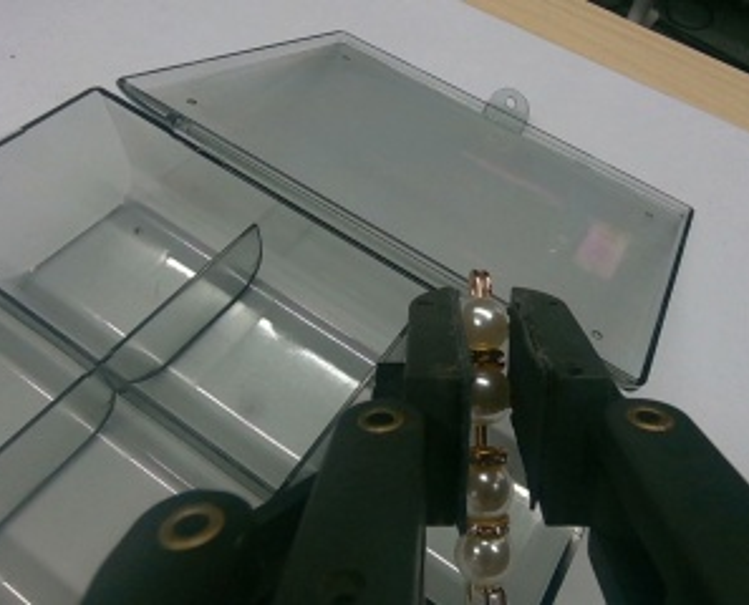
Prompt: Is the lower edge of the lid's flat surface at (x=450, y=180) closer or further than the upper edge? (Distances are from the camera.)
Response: closer

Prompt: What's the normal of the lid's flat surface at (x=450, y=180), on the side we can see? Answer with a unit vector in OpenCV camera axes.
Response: [0.03, -0.53, -0.85]

